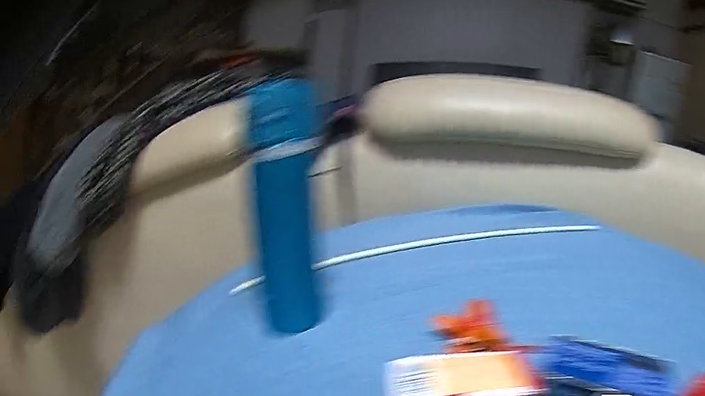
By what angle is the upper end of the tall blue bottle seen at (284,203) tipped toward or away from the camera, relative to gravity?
3° toward the camera

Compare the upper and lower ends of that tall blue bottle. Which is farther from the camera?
The lower end

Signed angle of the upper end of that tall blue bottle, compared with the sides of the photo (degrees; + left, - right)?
0

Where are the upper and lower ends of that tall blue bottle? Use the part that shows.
(293,74) and (293,334)

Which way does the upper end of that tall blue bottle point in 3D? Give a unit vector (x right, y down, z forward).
x=0.00, y=-0.97, z=-0.25

